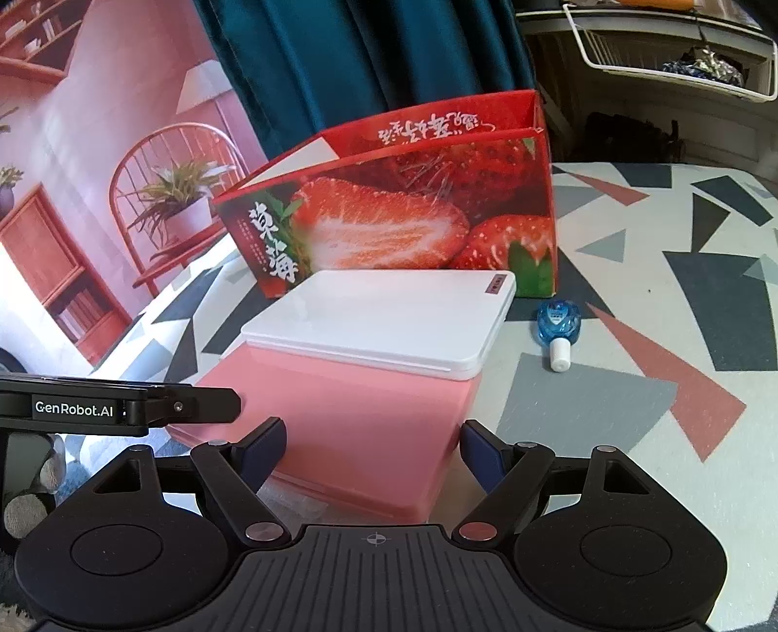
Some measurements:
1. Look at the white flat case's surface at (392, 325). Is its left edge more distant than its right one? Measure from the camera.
yep
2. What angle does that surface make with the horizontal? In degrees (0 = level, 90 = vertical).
9 deg
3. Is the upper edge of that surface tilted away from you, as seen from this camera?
yep
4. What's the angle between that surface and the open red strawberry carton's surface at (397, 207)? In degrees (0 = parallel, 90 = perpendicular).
81 deg
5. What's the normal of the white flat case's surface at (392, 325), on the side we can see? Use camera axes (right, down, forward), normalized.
(-0.21, -0.85, -0.49)
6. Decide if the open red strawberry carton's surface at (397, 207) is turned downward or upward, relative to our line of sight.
down
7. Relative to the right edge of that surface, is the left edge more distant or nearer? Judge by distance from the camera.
more distant
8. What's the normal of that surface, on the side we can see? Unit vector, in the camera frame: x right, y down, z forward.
(-0.36, 0.66, -0.67)
